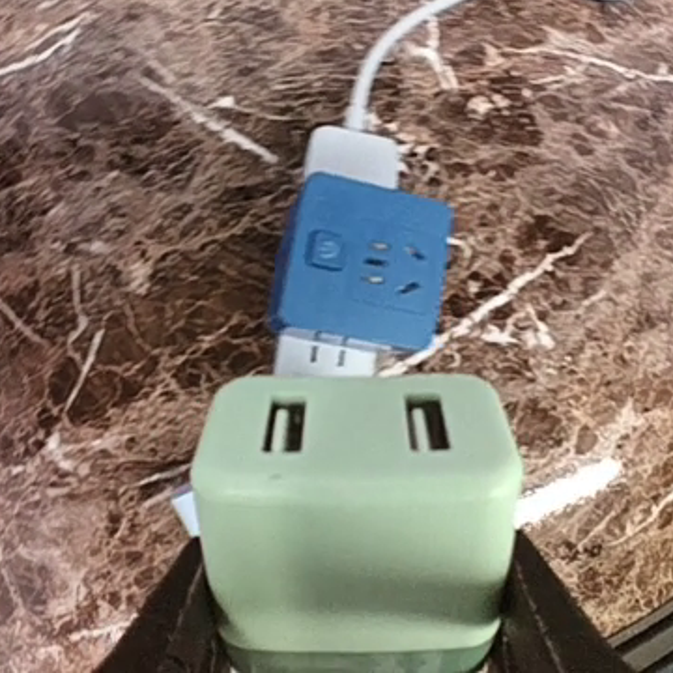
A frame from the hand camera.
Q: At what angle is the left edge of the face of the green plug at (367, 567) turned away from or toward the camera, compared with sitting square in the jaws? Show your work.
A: Normal (right, down, forward): (0.00, 0.42, -0.91)
Line between the fingertips: (1.00, -0.02, -0.04)
Result: Toward the camera by 1°
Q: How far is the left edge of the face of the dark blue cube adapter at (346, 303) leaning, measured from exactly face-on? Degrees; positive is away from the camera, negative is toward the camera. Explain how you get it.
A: Normal (right, down, forward): (0.19, -0.04, -0.98)
Result: -12
